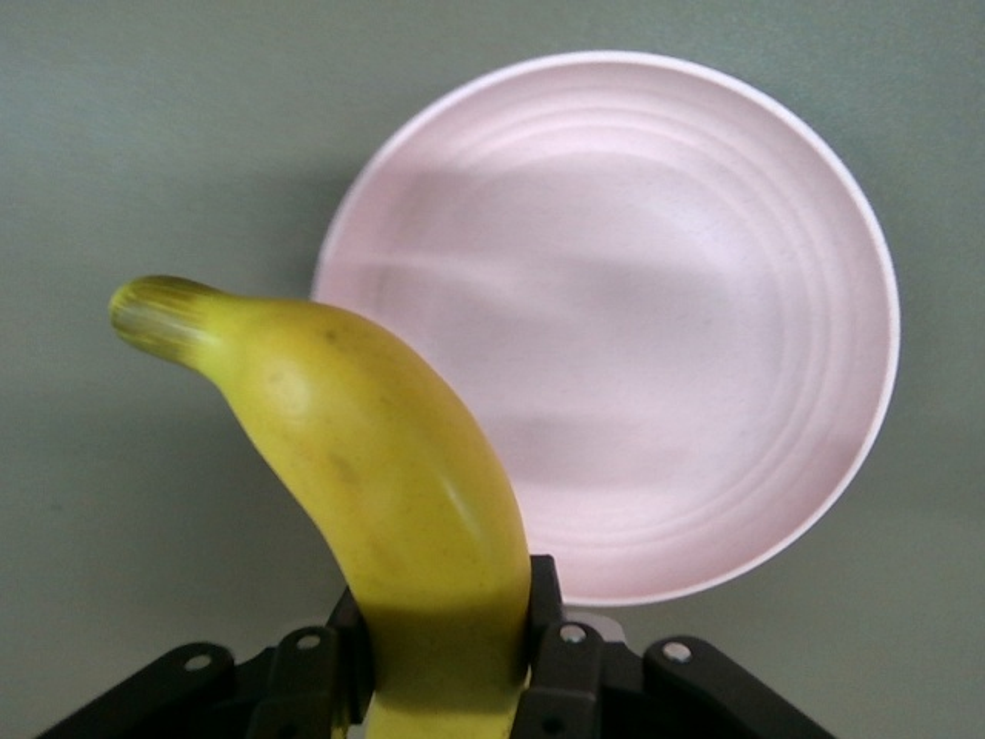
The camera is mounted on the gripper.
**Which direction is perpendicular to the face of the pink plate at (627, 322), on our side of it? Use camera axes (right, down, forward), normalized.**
(-0.17, 0.32, -0.93)

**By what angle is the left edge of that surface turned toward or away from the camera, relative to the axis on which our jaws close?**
away by 10°

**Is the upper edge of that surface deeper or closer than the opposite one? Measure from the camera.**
closer

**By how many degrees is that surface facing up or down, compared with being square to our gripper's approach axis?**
down by 12°

